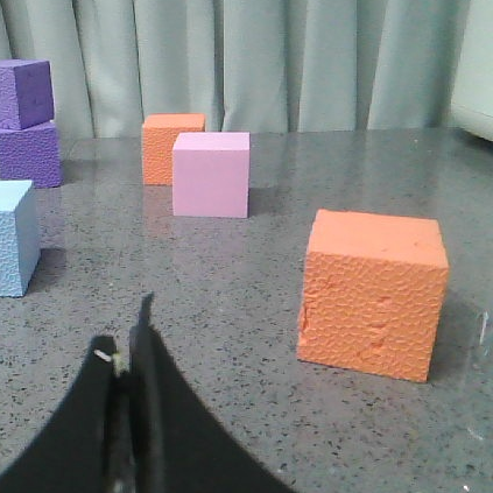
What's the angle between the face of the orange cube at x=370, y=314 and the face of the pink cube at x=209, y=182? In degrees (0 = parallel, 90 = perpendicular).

10°

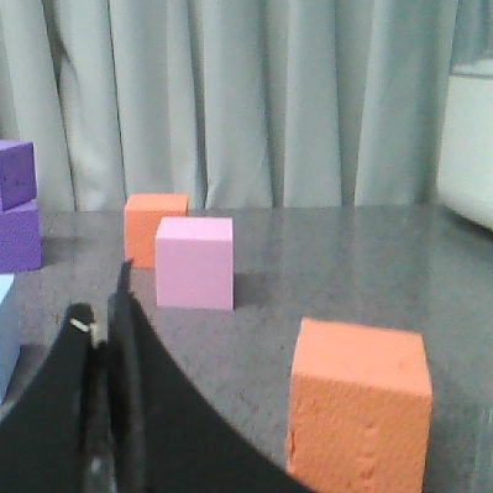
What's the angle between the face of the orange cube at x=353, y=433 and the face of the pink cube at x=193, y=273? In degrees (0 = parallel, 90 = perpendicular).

9°

